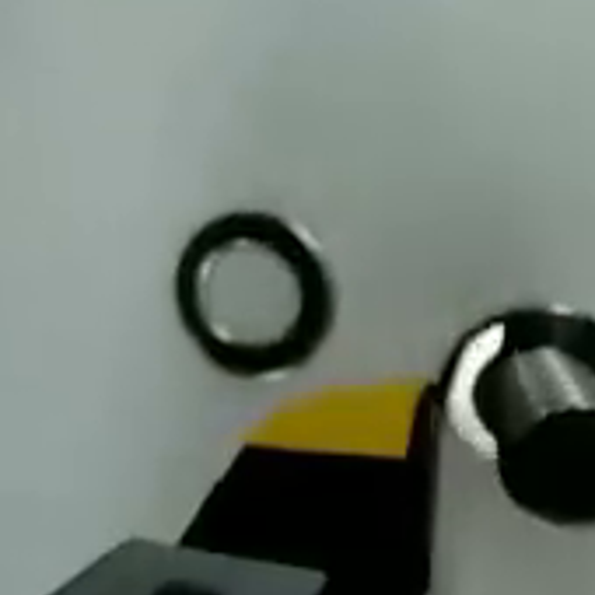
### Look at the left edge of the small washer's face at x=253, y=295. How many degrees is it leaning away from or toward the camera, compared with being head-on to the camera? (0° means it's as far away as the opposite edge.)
16 degrees away

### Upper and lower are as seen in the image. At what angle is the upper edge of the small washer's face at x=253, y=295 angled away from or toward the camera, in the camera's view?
5 degrees toward

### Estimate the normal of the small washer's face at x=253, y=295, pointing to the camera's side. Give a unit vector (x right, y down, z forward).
x=-0.22, y=0.08, z=-0.97

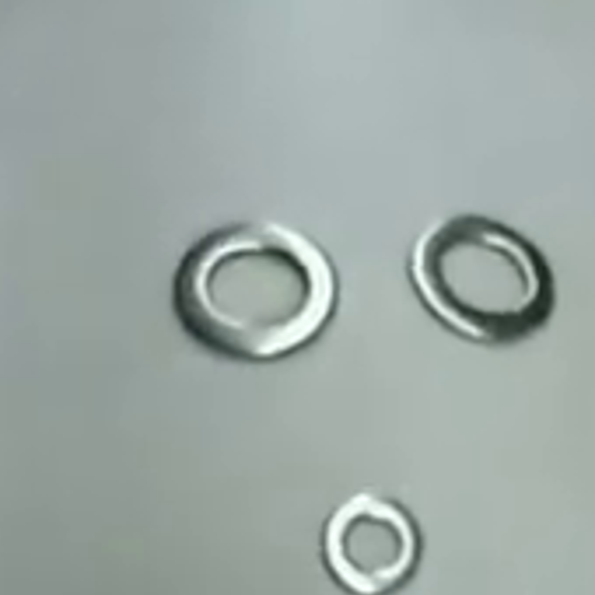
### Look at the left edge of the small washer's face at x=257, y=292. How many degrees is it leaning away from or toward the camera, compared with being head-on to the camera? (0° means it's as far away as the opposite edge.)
1 degree toward

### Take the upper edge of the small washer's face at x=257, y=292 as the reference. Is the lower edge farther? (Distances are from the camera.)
no

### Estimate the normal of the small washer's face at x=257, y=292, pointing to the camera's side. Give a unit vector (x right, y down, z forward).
x=0.07, y=-0.59, z=-0.81

